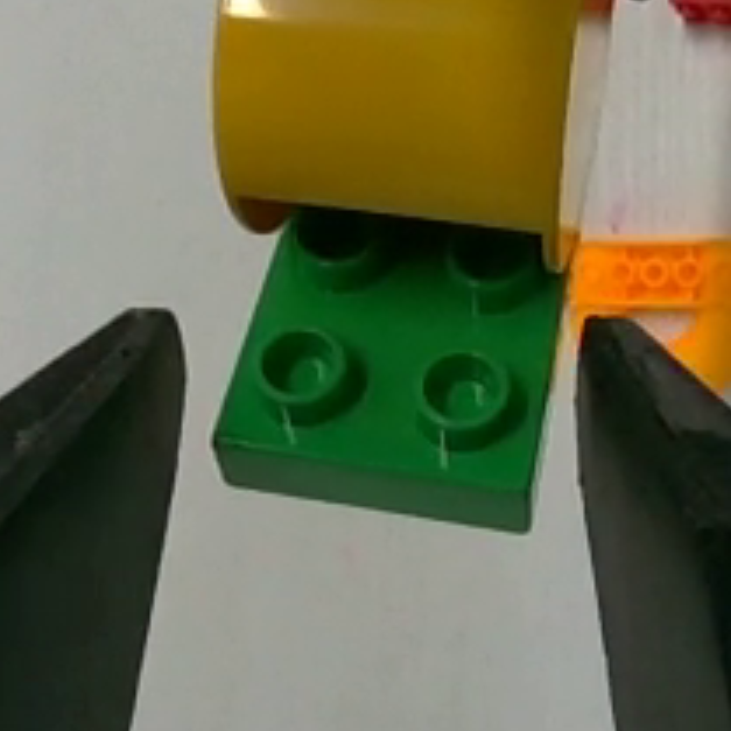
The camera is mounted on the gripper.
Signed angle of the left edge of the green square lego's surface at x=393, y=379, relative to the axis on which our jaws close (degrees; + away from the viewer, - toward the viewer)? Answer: 5
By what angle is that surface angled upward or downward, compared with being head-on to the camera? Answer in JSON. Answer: {"direction": "up", "degrees": 17}
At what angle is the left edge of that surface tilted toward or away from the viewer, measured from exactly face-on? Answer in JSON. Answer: {"direction": "away", "degrees": 7}
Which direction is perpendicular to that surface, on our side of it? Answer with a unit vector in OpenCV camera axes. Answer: [-0.13, -0.30, -0.94]
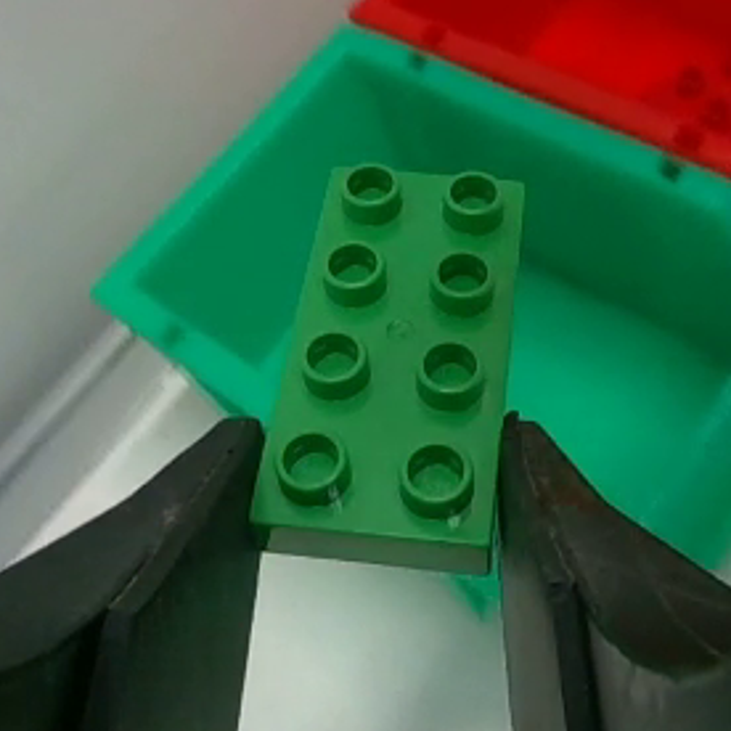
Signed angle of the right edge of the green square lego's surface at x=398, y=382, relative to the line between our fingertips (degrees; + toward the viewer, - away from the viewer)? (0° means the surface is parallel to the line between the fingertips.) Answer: -1
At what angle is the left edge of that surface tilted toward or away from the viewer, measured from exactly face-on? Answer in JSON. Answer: {"direction": "away", "degrees": 1}
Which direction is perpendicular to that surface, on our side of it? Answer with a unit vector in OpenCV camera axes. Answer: [-0.04, -0.55, -0.84]
